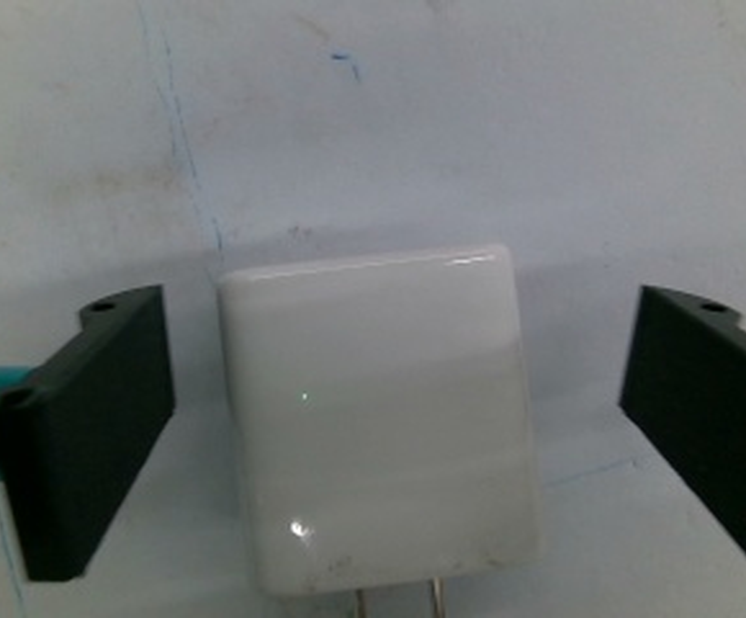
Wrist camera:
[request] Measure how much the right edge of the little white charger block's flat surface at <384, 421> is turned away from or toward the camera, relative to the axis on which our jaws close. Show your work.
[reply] Normal (right, down, forward): [0.06, -0.05, -1.00]
Line between the fingertips: [1.00, 0.00, 0.05]
Result: away from the camera by 1°
